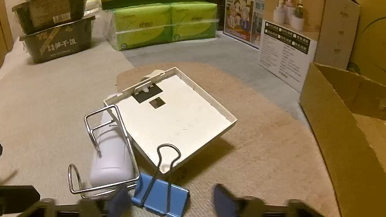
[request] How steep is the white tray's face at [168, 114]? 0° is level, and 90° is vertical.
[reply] 13°
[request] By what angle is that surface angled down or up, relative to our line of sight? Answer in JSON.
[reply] {"direction": "up", "degrees": 41}
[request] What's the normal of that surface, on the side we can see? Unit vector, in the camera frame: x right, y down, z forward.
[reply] (0.09, -0.68, -0.73)
